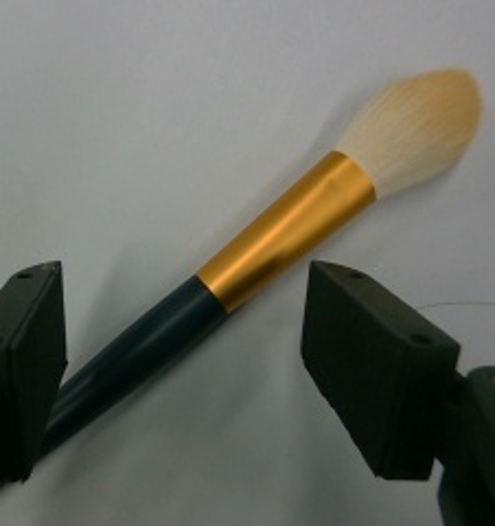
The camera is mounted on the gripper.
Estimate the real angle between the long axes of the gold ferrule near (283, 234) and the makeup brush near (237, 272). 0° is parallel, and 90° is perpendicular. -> 2°.
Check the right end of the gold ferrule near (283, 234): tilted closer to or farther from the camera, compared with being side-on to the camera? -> Farther from the camera.
